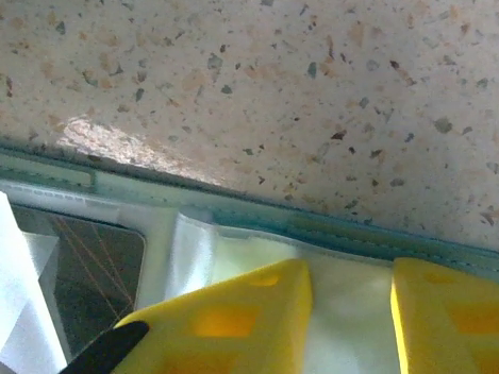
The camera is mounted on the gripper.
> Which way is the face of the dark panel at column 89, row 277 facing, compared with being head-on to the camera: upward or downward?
Down.
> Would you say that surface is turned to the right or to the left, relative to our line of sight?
Left.
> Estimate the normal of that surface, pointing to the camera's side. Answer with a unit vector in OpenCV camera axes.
(-0.15, 0.33, -0.93)
